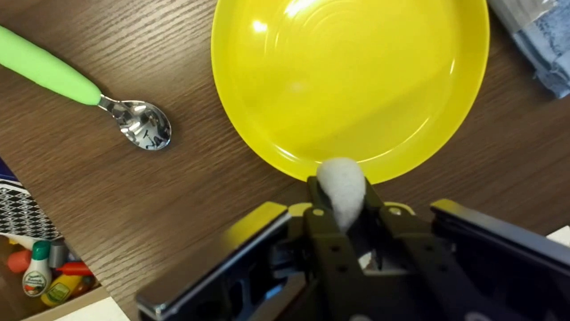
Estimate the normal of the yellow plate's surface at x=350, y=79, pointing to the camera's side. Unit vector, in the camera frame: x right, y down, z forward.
(0.07, 0.18, -0.98)
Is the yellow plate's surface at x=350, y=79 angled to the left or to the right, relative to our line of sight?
to the right
